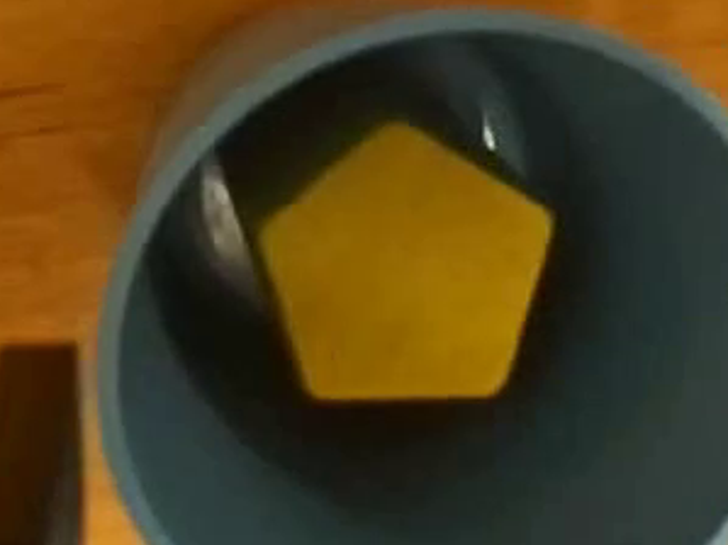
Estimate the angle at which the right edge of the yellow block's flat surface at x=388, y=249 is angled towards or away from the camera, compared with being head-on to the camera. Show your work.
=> Normal (right, down, forward): x=0.00, y=0.08, z=-1.00
Result: 1° away
